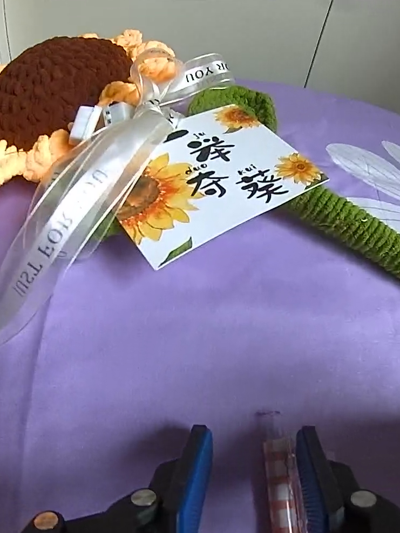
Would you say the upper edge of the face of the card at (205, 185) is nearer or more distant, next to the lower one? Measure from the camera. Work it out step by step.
Normal (right, down, forward): x=0.05, y=-0.51, z=-0.86
Result: More distant.

